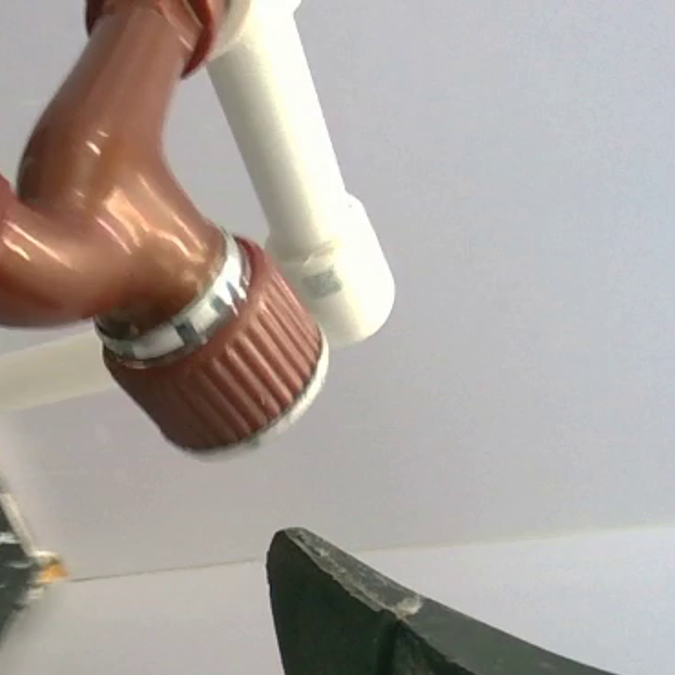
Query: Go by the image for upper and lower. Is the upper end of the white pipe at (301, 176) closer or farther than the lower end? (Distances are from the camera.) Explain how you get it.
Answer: Ends: upper (233, 1); lower (364, 338)
Axis, lower to upper (right, down, forward): (-0.27, -0.65, -0.71)
Result: Closer
